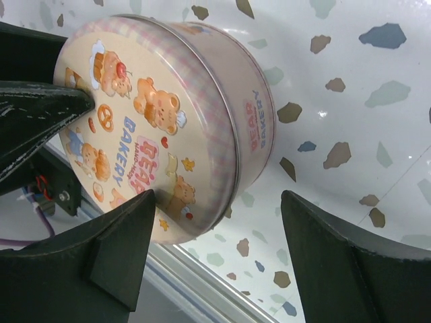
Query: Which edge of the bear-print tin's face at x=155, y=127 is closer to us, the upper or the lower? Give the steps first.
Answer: Normal (right, down, forward): x=-0.52, y=0.35, z=-0.78
Result: Upper.
